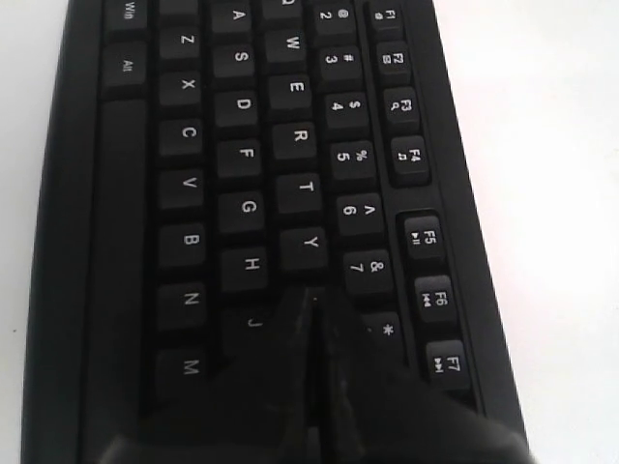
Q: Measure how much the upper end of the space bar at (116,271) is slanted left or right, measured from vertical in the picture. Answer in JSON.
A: {"direction": "right", "degrees": 1}
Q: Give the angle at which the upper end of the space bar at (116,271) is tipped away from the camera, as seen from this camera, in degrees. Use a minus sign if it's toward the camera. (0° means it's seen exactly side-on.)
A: 15
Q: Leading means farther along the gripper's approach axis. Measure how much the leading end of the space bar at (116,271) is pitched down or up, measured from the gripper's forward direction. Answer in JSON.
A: {"direction": "up", "degrees": 50}
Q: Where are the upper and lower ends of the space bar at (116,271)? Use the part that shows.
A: (119,98) and (111,459)
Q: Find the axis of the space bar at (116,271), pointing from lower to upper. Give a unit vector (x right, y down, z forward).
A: x=-0.11, y=-0.95, z=0.29
